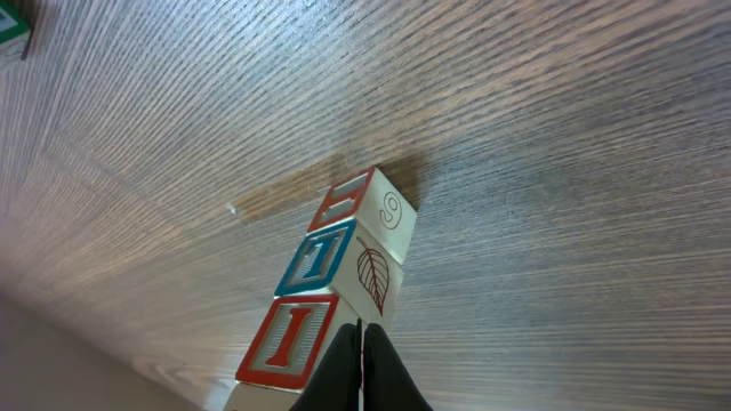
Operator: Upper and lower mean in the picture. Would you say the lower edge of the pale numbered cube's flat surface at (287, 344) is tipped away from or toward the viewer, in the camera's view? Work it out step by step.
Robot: Normal (right, down, forward): x=-0.52, y=-0.70, z=-0.48
Result: toward the viewer
